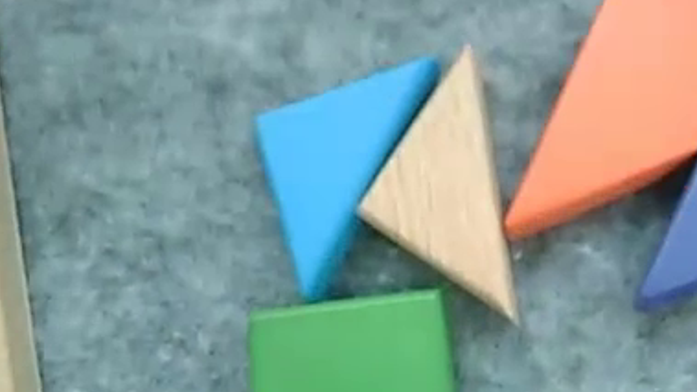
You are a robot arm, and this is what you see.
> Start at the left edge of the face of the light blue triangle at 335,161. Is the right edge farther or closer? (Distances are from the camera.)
closer
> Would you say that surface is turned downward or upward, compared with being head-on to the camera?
up
